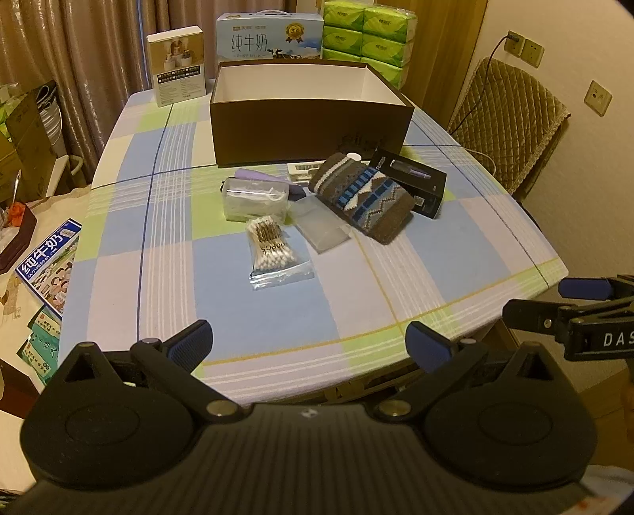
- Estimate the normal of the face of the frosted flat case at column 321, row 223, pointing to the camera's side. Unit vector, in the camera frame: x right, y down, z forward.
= x=0.17, y=-0.25, z=-0.95
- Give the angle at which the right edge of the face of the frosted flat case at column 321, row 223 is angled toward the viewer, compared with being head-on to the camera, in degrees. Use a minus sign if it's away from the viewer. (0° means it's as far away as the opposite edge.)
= -11
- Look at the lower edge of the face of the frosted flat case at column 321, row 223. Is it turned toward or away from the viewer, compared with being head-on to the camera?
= toward
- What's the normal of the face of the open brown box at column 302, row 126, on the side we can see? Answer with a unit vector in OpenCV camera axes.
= x=0.20, y=0.80, z=-0.56
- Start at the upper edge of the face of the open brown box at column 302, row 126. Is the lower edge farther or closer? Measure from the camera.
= farther
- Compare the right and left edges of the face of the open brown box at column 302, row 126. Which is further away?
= right
